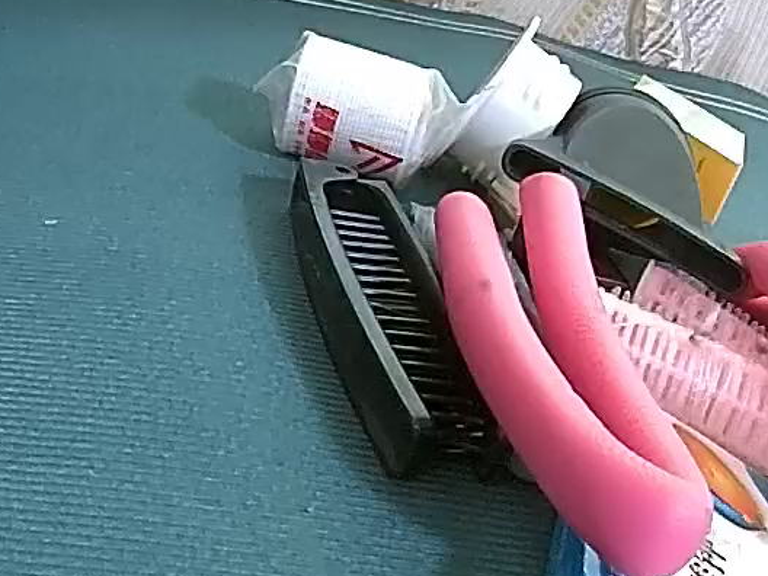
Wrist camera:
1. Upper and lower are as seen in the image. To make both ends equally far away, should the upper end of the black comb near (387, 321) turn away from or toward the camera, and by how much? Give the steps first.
Ends: upper (323, 157); lower (441, 489)
Axis, lower to upper (right, down, forward): (-0.22, -0.61, 0.77)
Result: Turn it toward the camera by 50 degrees.
